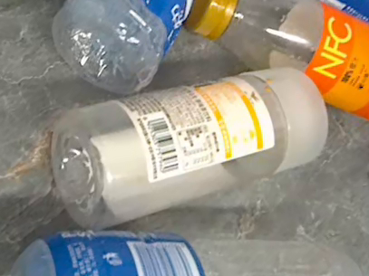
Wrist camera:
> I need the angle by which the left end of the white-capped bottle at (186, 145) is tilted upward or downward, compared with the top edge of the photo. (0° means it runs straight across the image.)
16° down
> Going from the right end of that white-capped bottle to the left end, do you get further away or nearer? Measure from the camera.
Nearer
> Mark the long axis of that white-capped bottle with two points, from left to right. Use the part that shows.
(53, 183) and (325, 106)
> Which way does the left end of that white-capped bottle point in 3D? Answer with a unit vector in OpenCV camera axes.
[-0.83, 0.22, -0.51]
